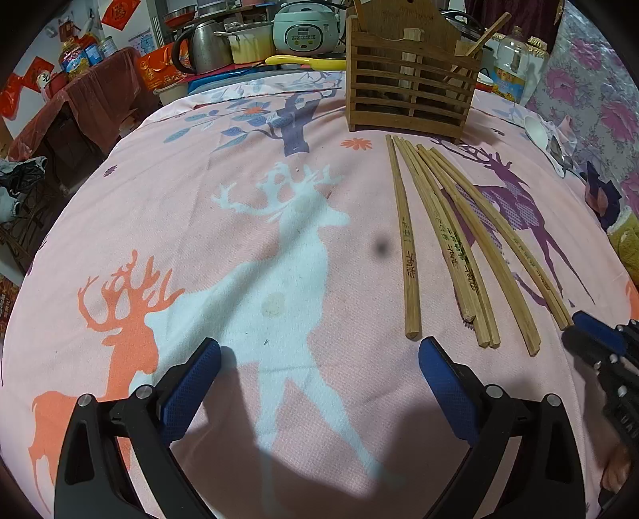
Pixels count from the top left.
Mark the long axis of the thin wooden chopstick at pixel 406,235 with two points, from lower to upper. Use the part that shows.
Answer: 414,339 and 387,134
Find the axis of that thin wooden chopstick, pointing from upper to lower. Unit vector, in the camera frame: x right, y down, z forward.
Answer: [-0.13, 0.80, -0.58]
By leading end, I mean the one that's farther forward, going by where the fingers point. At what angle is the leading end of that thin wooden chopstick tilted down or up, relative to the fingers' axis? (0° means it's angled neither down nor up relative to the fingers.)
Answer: 42 deg up
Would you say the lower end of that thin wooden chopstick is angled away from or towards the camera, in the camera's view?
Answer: Towards
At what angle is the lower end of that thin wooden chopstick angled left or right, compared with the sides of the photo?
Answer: 7 deg right
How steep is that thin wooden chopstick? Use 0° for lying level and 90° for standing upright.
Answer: 1 deg
